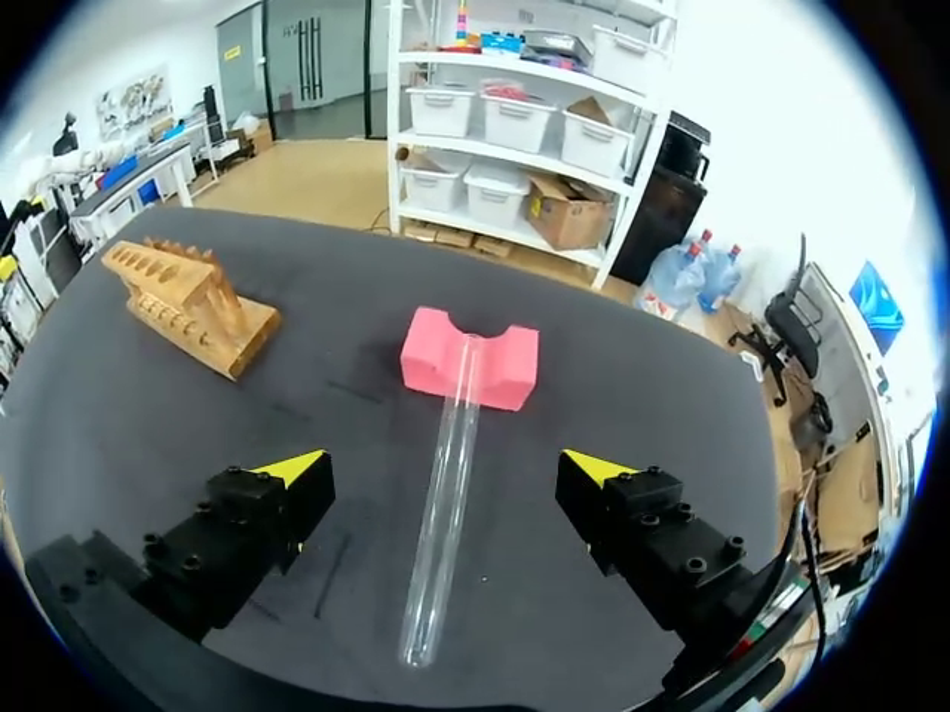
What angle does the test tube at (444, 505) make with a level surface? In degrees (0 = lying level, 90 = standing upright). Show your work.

Ends: upper (473, 336); lower (412, 667)
Axis, lower to upper (right, down, forward): (0.13, -0.84, 0.53)
Up: (0.14, -0.59, -0.80)
Result: 5°

